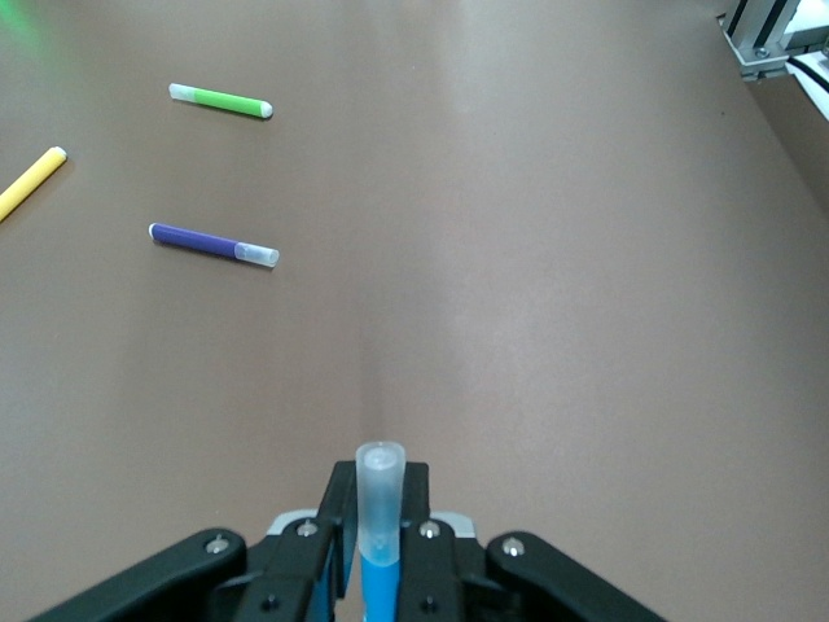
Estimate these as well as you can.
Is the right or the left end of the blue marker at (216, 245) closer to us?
Right.

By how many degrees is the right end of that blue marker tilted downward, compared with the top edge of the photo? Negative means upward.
13

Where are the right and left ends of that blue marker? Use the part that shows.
(278, 259) and (149, 230)

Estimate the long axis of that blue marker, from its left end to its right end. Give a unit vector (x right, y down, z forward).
(0.94, 0.23, -0.26)

